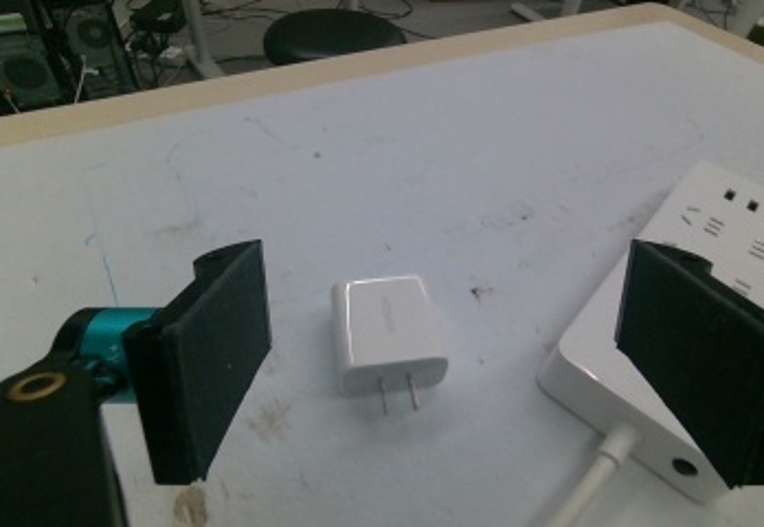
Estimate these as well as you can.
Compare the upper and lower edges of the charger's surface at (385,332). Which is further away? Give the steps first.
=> Normal (right, down, forward): [-0.02, -0.68, -0.73]
Result: The upper edge
